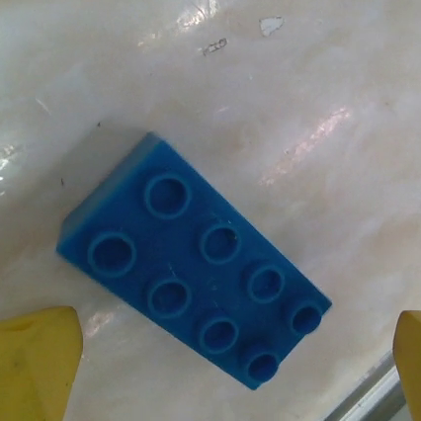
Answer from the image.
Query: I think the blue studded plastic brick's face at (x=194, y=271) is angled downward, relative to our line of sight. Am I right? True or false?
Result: True
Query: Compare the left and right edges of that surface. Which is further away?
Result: The right edge
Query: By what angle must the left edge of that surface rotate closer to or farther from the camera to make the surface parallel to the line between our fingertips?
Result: Turn it farther from the camera by 22 degrees
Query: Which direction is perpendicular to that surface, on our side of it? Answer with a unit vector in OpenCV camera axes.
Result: x=0.32, y=0.28, z=-0.91
